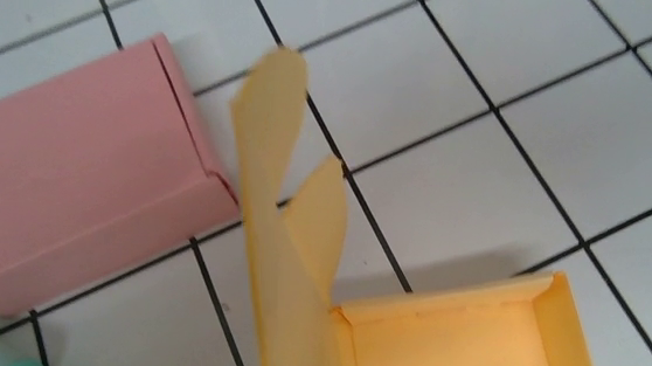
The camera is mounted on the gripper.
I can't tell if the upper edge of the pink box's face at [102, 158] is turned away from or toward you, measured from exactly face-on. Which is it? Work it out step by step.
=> Normal (right, down, forward): (-0.14, -0.46, -0.88)
Result: away
